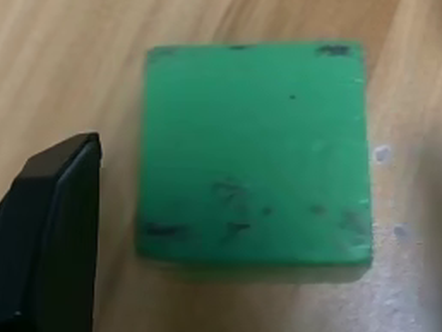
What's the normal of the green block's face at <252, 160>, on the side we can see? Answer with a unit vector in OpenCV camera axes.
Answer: (-0.05, -0.21, -0.98)
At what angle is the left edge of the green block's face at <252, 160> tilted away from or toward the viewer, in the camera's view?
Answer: 0 degrees
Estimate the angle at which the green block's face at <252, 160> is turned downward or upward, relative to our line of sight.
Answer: Upward by 13 degrees
